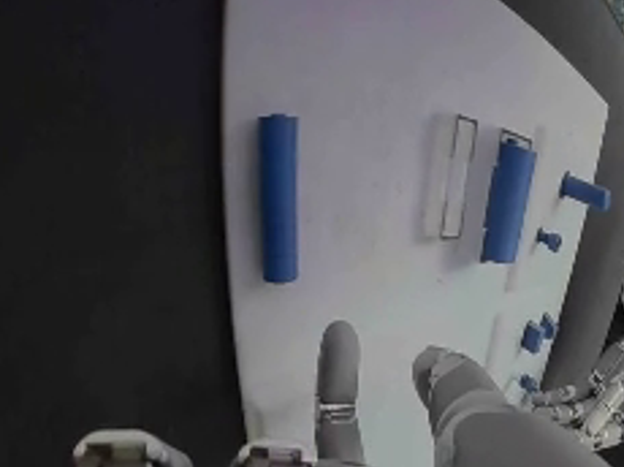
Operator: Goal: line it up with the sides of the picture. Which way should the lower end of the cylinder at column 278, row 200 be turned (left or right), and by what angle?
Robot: Turn it left by 1 deg
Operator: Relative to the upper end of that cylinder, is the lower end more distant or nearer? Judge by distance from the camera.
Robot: More distant
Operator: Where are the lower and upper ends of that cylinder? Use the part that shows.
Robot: column 280, row 283 and column 278, row 115
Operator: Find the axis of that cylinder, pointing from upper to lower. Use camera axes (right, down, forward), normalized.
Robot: (0.00, 0.97, 0.24)
